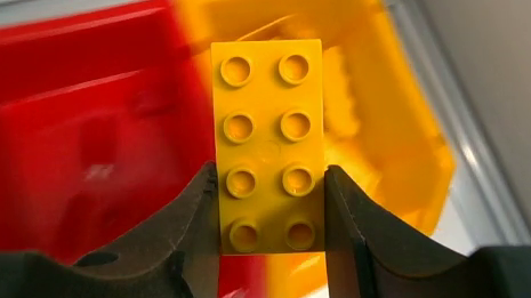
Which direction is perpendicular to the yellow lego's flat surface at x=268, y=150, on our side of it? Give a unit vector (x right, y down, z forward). (0.01, 0.13, -0.99)
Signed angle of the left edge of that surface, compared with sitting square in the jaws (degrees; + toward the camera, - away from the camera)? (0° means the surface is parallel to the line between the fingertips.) 2
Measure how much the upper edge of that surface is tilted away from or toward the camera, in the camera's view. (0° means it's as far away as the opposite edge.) 7° toward
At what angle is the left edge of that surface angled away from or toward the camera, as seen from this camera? 1° toward
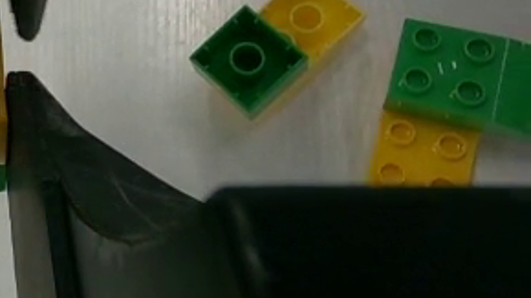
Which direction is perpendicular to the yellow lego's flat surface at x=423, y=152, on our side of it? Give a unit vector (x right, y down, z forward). (0.00, -0.14, -0.99)
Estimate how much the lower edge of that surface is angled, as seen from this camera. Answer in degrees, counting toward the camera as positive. 8
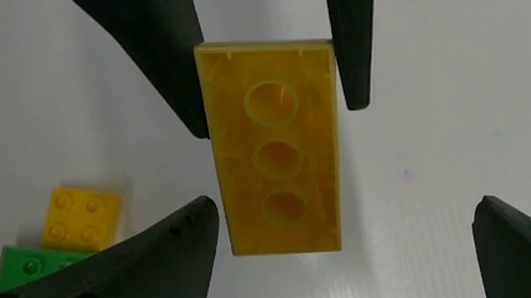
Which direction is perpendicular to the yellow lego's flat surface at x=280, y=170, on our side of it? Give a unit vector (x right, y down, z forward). (-0.08, 0.49, -0.87)
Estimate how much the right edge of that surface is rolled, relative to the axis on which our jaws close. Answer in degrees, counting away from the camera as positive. 3
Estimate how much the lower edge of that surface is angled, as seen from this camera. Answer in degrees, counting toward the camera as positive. -32
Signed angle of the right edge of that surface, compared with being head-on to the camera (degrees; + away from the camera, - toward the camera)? -4
